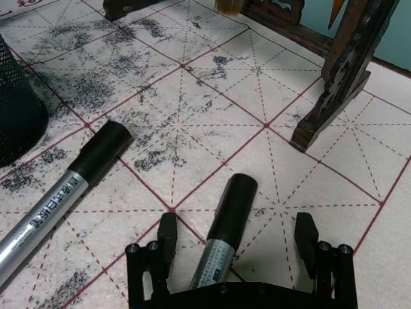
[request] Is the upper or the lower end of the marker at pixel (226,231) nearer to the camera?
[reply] lower
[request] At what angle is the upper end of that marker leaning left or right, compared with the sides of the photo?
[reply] right by 18 degrees
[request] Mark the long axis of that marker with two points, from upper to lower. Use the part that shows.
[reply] (244,174) and (204,294)
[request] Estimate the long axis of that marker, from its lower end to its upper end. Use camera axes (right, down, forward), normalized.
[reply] x=0.35, y=-0.77, z=0.53
